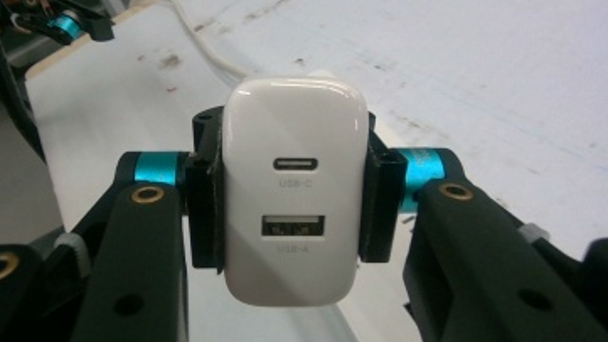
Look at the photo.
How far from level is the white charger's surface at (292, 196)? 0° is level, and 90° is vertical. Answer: 51 degrees
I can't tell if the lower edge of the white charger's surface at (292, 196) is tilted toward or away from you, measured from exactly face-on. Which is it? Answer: away from me
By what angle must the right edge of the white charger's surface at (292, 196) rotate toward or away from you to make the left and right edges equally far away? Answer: turn it 5 degrees toward me
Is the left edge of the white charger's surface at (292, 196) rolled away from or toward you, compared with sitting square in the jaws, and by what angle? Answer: 2 degrees away from me
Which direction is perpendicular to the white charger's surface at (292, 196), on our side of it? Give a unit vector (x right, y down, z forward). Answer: (0.11, 0.20, -0.97)
